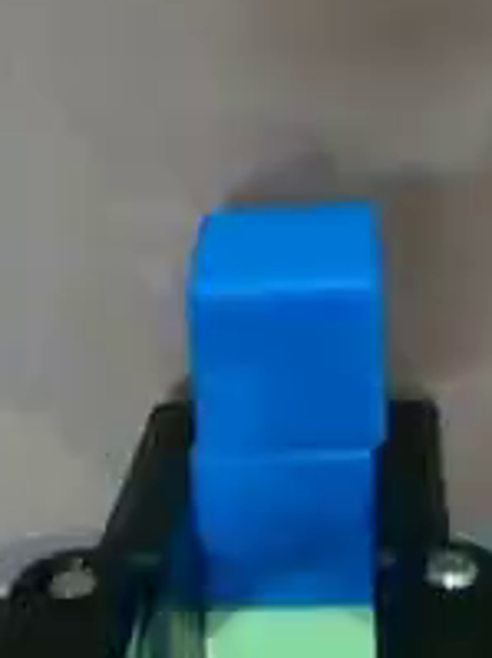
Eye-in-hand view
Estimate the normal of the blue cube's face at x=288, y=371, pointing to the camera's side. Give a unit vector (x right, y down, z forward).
x=-0.03, y=0.43, z=-0.90
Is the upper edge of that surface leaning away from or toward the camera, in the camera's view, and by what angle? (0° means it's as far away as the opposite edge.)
toward the camera by 28°
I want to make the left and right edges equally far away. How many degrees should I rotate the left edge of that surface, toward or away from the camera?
0°
